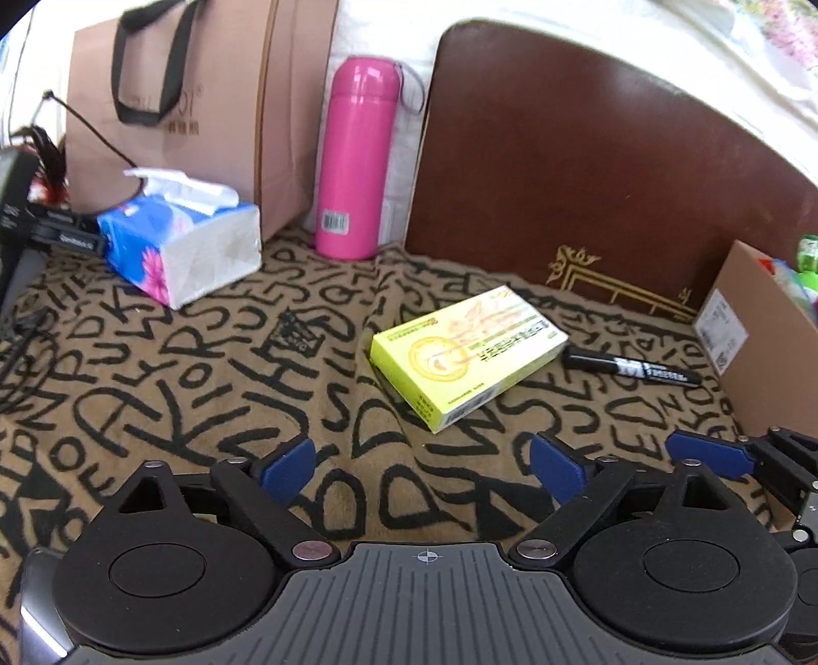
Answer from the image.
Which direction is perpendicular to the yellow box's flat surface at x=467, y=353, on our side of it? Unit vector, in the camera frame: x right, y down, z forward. [0.14, -0.71, -0.69]
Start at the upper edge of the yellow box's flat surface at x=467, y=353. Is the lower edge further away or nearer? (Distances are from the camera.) nearer
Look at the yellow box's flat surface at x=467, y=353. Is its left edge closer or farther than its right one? closer
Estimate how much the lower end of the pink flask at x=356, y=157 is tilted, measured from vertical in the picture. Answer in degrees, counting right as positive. -7
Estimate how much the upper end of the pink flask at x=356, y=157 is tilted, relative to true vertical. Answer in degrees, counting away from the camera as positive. 11
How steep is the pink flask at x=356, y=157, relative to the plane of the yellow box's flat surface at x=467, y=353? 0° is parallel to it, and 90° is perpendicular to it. 73 degrees
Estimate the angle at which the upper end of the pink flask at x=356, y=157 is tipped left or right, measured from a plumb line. right by 1 degree
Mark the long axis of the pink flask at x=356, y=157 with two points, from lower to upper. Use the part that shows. x=345, y=259 and x=371, y=56
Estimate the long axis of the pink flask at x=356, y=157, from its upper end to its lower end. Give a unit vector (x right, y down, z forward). [-0.13, 0.88, 0.45]
